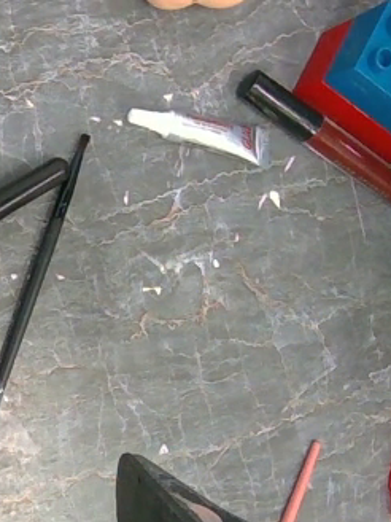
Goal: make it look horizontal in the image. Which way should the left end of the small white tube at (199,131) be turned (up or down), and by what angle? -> turn it 12 degrees down
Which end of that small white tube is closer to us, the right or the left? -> the left end
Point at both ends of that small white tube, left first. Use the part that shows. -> (127,116) and (274,147)
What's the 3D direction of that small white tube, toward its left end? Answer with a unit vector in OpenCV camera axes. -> x=-0.85, y=-0.16, z=-0.50
